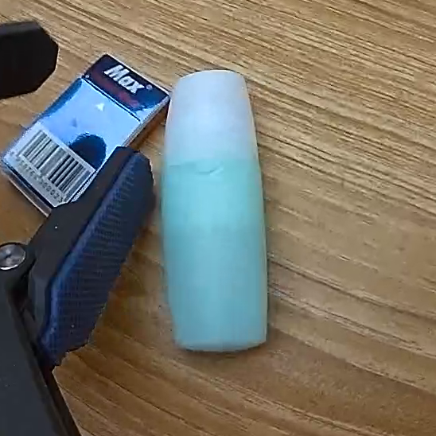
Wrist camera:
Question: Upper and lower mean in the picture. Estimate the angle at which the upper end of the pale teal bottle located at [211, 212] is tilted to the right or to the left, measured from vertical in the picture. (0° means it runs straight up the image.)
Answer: 3 degrees left.

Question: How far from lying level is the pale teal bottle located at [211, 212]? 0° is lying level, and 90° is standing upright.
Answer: 2 degrees.

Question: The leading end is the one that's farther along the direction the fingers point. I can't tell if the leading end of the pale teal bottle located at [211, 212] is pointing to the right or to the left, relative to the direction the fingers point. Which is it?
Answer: Left.

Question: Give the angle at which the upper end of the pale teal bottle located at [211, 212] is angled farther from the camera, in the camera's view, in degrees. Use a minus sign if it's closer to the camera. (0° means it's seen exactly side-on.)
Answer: 19

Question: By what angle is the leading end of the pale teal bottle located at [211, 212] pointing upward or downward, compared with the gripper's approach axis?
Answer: 37 degrees up.

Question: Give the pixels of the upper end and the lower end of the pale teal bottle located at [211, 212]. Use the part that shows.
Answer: [206, 71] and [222, 351]

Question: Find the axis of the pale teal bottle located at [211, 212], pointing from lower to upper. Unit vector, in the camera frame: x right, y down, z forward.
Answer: [-0.04, -0.95, 0.30]

